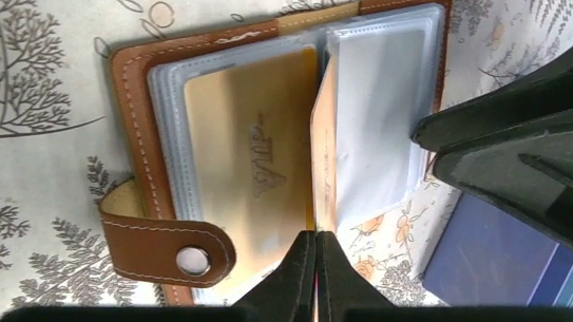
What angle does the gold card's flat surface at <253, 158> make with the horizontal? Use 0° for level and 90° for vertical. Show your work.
Normal (right, down, forward): (0.64, 0.34, -0.69)
Up: (0.63, 0.35, -0.69)
Result: 1 deg.
